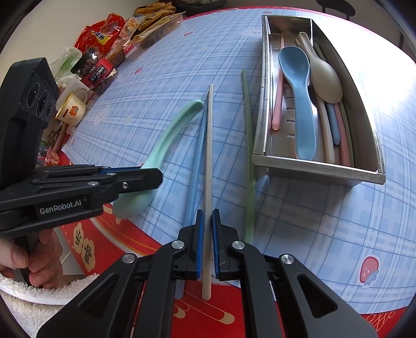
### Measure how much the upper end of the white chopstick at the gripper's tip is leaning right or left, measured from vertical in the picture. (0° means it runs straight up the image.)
Right by 1 degree

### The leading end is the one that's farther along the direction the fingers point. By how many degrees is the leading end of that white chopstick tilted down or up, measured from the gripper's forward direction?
Up by 55 degrees

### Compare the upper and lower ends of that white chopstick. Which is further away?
Upper

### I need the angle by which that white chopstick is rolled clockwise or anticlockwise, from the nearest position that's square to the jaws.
Clockwise by 1 degree

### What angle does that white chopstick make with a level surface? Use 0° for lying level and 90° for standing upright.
1 degree

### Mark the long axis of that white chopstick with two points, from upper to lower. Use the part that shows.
(x=210, y=83) and (x=206, y=300)

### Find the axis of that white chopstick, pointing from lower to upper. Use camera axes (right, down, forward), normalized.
(0.02, -0.93, 0.37)

